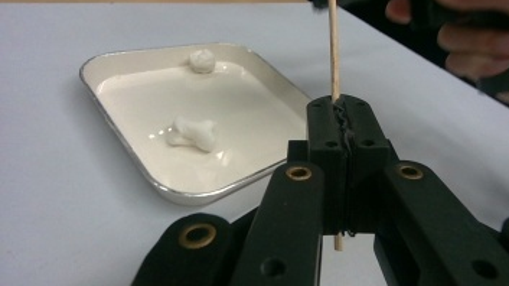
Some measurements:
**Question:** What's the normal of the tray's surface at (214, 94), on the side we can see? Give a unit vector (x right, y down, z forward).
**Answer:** [0.21, -0.71, -0.67]

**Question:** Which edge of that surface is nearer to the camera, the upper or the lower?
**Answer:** the lower edge

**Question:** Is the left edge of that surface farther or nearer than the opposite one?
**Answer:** nearer

